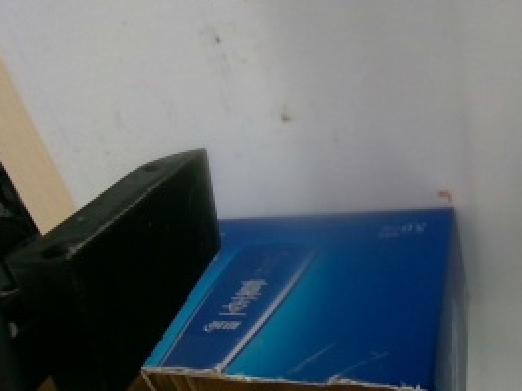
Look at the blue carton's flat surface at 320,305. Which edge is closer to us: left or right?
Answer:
The right edge
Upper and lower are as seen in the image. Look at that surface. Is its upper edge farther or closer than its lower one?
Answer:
Farther
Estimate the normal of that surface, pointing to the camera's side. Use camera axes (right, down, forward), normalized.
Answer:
x=-0.26, y=-0.89, z=-0.37
